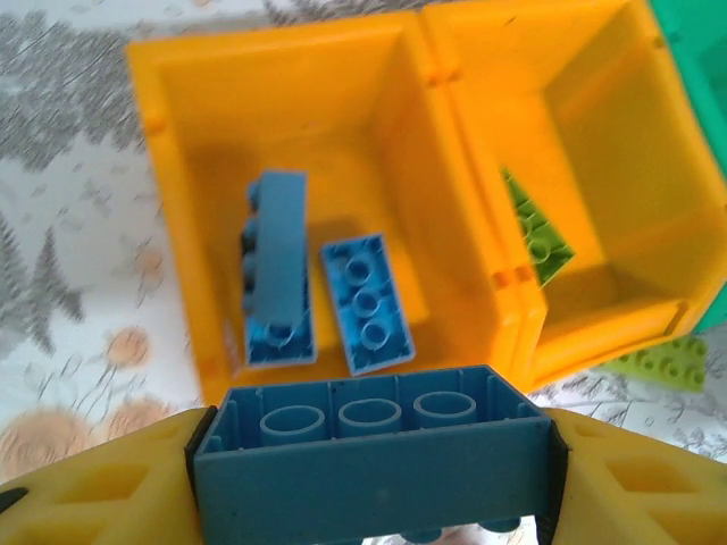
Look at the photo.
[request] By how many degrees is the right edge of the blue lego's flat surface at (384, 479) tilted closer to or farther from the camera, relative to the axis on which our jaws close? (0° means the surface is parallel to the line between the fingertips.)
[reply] 8 degrees farther
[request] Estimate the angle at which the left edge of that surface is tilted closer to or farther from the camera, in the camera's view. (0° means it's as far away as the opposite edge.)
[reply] 11 degrees closer
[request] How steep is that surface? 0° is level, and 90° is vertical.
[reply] 15 degrees
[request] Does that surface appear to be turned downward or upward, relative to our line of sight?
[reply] down
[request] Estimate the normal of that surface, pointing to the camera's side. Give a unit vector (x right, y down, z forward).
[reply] x=0.12, y=0.08, z=-0.99
